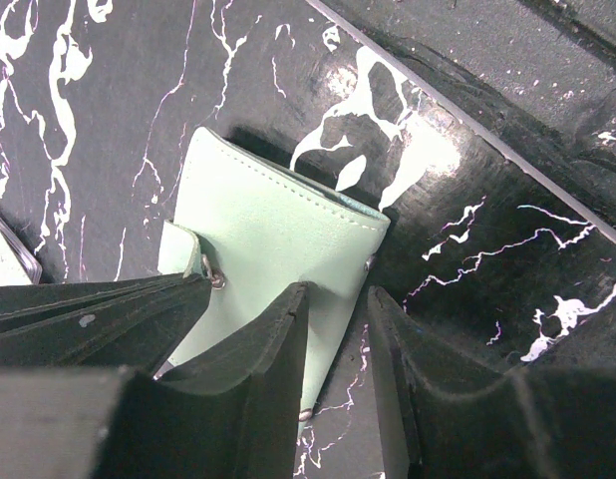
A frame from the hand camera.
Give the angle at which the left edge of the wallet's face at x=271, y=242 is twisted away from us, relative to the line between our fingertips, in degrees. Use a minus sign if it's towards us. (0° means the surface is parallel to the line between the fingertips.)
21

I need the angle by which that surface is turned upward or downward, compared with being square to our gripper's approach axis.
upward by 31°

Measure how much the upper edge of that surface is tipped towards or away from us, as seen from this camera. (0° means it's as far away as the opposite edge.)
towards us by 20°

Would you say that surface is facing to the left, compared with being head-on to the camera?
yes

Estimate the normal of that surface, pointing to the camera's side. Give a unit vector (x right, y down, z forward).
[-0.43, 0.29, -0.85]

